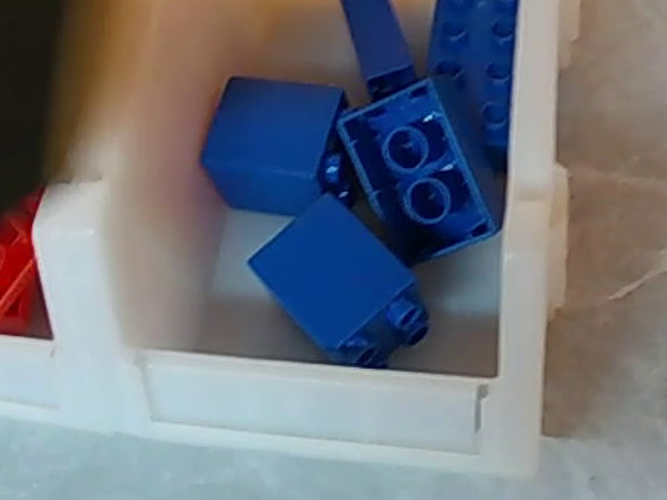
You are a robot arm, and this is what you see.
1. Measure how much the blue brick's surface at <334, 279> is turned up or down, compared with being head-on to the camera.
Up by 22°
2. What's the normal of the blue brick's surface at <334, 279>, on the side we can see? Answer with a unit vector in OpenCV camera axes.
(-0.22, -0.40, -0.89)
